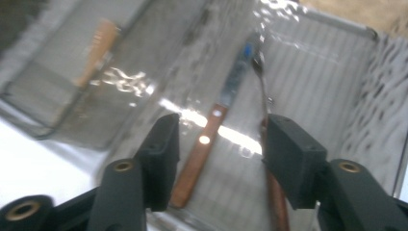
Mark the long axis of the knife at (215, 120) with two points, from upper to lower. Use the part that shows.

(255, 32) and (175, 207)

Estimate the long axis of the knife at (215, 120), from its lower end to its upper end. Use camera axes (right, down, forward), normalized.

[0.41, -0.86, 0.30]

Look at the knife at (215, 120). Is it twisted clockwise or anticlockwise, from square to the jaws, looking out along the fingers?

clockwise

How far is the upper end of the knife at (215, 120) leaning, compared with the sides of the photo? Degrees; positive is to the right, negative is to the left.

25

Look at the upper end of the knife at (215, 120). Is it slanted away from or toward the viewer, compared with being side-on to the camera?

away from the viewer

